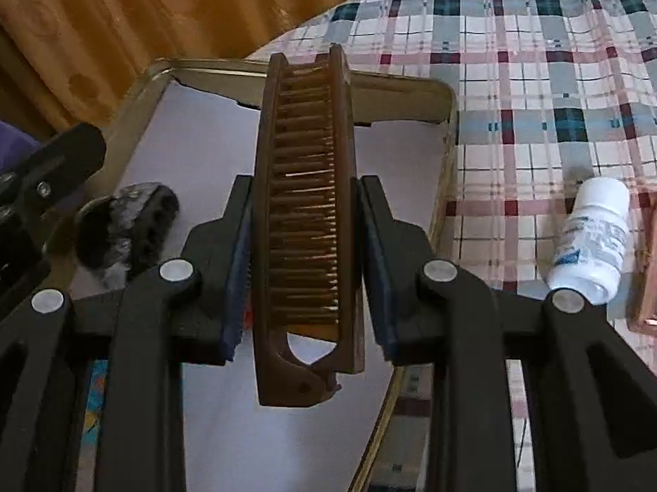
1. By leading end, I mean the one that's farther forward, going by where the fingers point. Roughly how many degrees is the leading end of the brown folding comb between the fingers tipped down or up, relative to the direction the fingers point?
41 degrees up.
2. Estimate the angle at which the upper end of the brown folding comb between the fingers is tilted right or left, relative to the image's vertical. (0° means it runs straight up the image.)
1 degree right.
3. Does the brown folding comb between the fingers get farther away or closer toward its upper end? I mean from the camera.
Farther away.
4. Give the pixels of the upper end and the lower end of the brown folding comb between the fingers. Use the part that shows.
(308, 43) and (301, 406)
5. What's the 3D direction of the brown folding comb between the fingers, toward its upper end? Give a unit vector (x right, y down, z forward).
[0.00, -0.98, 0.20]
